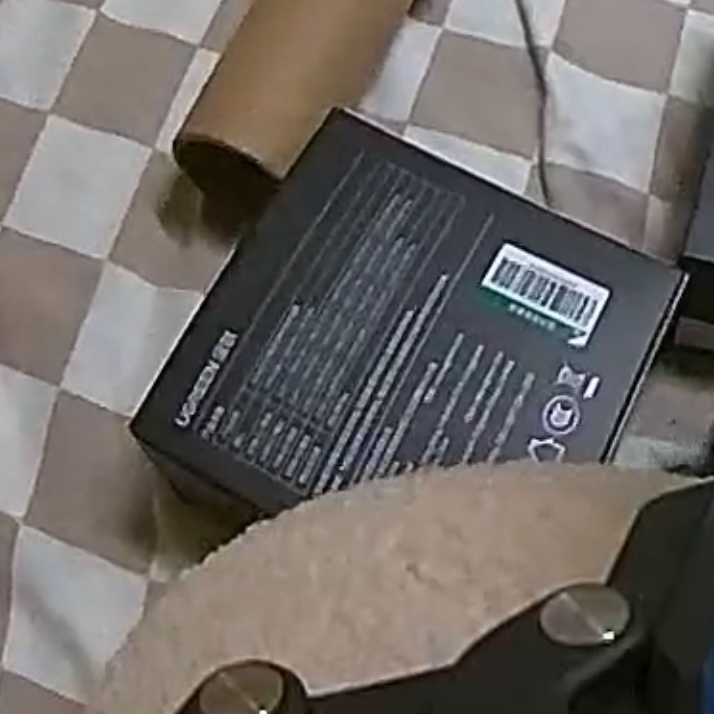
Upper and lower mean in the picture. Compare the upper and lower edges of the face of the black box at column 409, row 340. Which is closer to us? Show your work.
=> Normal (right, down, forward): x=-0.12, y=-0.38, z=-0.91
Result: Lower.
